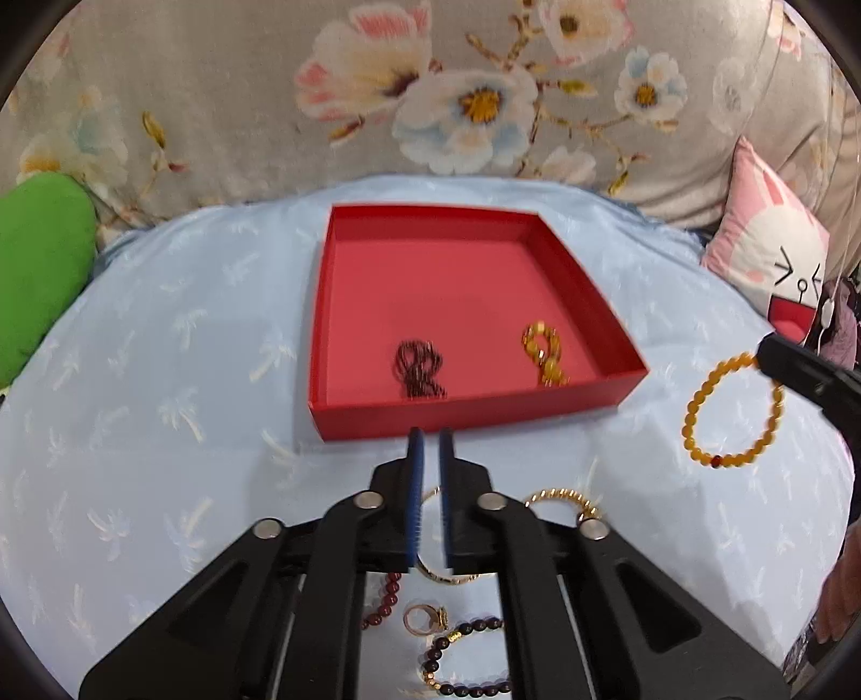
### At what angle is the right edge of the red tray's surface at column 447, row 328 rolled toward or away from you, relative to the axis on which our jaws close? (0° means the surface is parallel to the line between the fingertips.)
Away by 6 deg

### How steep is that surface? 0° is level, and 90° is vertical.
1 deg

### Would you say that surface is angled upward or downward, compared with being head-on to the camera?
Up

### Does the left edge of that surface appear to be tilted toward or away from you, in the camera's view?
Toward

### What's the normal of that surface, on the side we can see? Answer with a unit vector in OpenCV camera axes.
x=0.11, y=-0.64, z=-0.76

